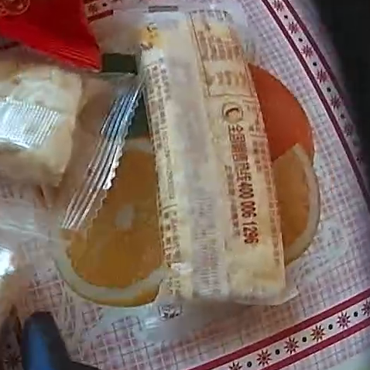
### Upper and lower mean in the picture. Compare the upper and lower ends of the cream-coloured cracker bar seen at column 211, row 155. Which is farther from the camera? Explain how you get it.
Ends: lower column 224, row 310; upper column 178, row 3
Axis, upper to lower (right, down, forward): [0.10, 0.95, -0.28]
Result: Upper.

